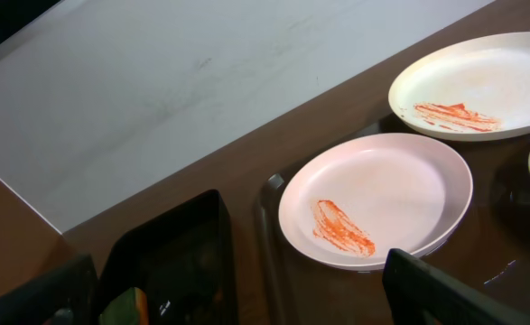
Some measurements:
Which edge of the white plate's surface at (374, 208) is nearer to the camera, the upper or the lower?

the lower edge

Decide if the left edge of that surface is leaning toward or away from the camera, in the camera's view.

away from the camera

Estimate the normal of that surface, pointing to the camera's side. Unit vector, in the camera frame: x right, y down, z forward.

(-0.44, -0.75, -0.50)

